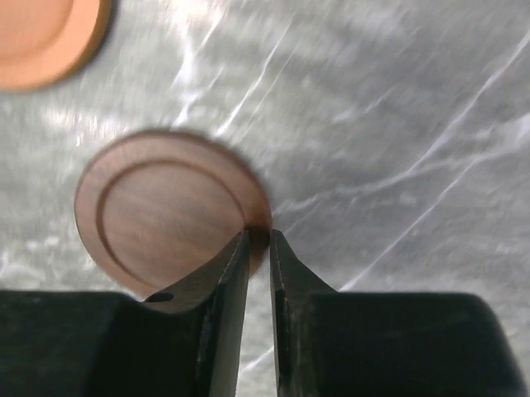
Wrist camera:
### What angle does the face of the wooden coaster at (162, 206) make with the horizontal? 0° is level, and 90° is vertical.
1°

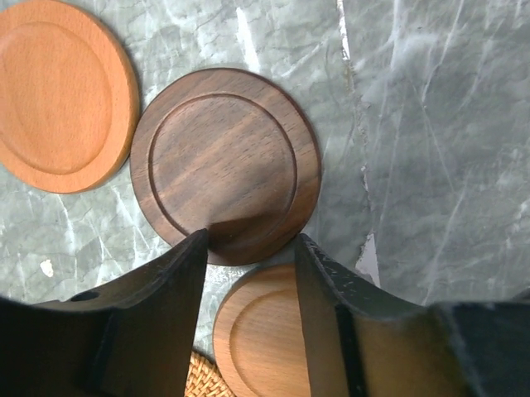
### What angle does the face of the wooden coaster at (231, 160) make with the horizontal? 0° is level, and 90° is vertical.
0°

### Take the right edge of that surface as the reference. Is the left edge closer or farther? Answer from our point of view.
farther

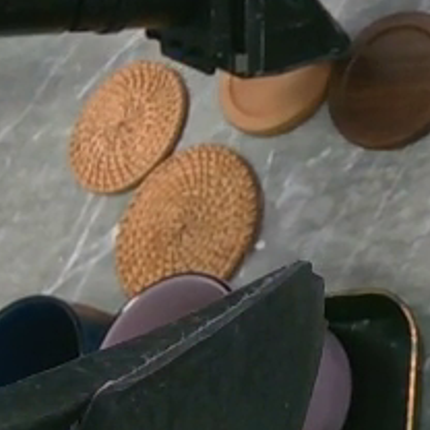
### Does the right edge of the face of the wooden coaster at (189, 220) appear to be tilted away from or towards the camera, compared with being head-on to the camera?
towards

